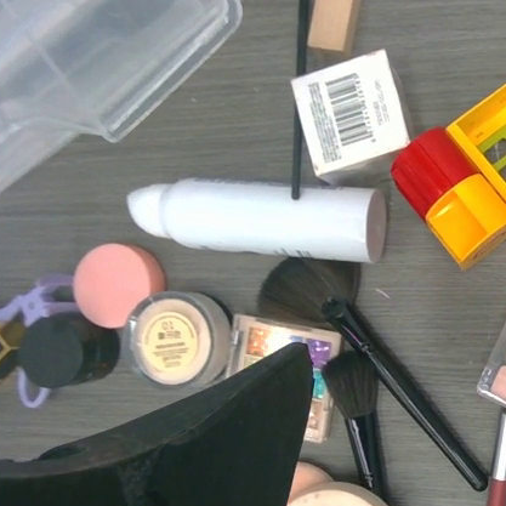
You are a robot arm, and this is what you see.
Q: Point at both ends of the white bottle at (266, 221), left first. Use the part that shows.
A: (127, 205) and (385, 234)
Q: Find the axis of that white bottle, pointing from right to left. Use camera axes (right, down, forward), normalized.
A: x=-0.87, y=-0.10, z=0.49
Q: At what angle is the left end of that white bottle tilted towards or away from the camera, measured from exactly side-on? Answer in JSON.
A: {"direction": "away", "degrees": 30}
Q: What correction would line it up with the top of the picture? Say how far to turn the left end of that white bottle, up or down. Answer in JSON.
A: {"turn": "down", "degrees": 6}
